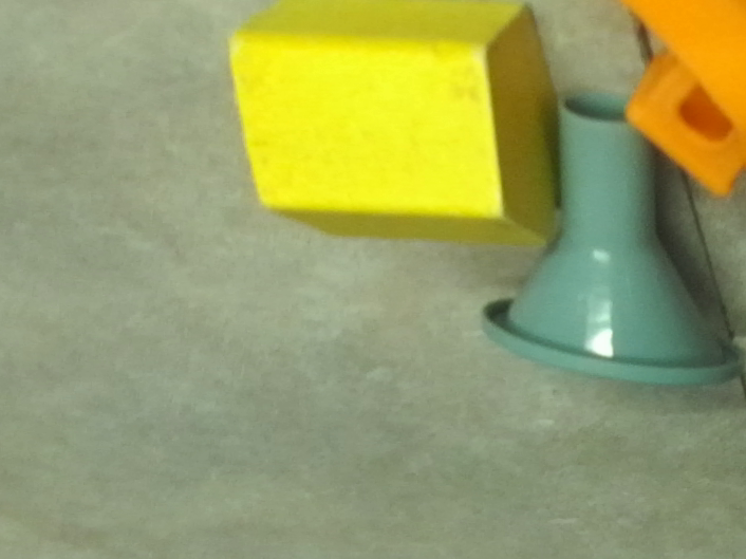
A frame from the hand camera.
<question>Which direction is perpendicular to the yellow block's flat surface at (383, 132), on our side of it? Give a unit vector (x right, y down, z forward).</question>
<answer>(-0.38, 0.21, -0.90)</answer>
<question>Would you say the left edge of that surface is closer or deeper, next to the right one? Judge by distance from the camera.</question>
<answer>Deeper.</answer>
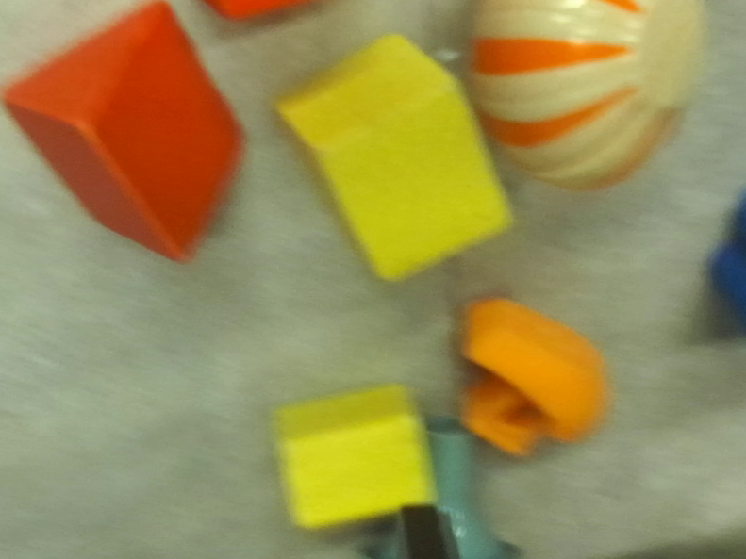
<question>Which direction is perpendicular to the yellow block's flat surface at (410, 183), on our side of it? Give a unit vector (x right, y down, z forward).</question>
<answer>(0.21, 0.57, -0.79)</answer>
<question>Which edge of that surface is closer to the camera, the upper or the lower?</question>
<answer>Upper.</answer>
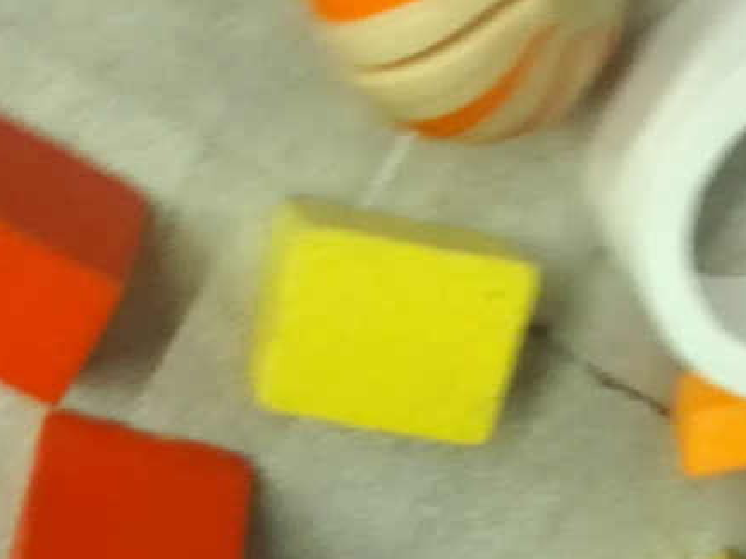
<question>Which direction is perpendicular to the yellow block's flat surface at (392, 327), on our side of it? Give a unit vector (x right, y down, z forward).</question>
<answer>(0.08, 0.32, -0.94)</answer>
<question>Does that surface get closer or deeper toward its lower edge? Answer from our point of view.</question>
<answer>Deeper.</answer>
